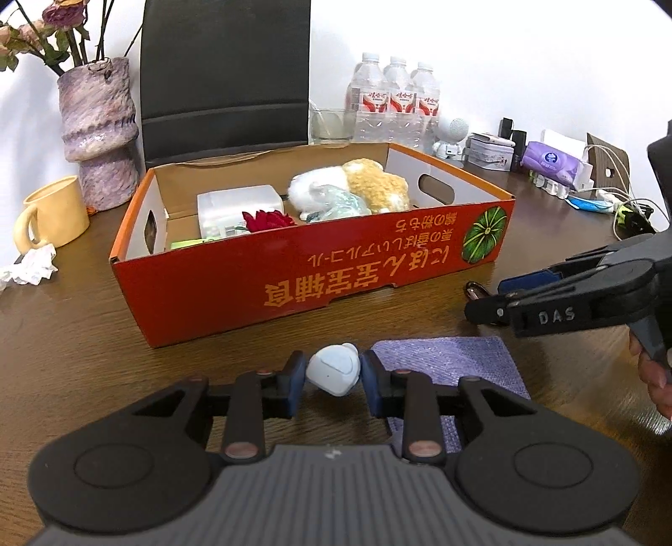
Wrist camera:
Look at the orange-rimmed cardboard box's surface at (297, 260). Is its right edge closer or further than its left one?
Further.

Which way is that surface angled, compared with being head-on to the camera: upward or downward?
Down.

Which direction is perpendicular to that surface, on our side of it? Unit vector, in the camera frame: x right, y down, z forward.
[0.40, 0.58, -0.71]

